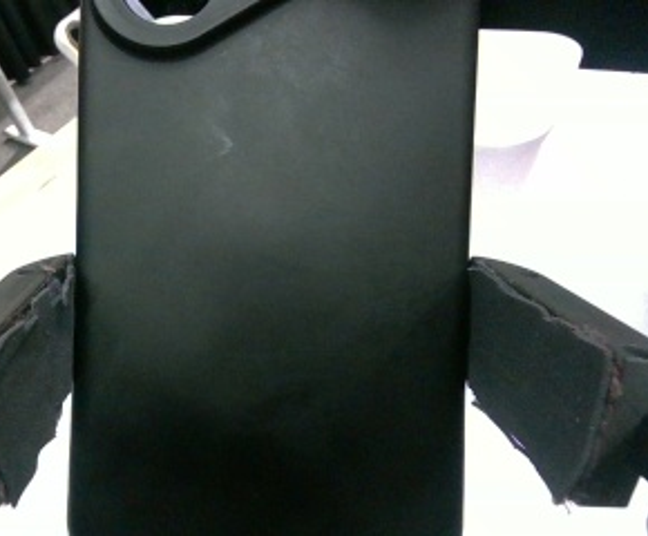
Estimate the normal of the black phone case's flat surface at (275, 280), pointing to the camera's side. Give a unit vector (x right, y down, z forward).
(0.14, -0.07, -0.99)
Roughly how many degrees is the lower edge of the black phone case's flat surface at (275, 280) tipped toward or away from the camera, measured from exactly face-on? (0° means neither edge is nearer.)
3 degrees toward
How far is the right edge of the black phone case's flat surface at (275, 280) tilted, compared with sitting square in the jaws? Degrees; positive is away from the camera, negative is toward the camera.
-4
